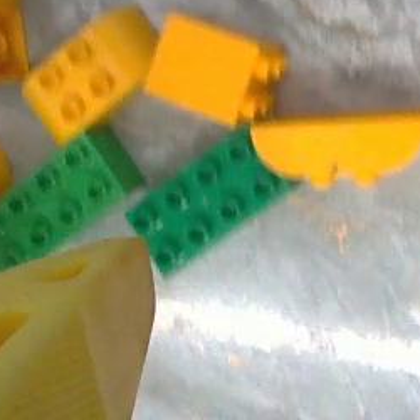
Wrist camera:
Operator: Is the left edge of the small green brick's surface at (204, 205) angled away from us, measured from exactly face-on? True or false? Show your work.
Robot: Normal (right, down, forward): (-0.39, 0.19, -0.90)
Result: true
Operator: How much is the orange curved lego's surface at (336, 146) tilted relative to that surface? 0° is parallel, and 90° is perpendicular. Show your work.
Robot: Normal (right, down, forward): (-0.36, 0.29, -0.89)
Other normal: (-0.39, 0.19, -0.90)
Result: 6°
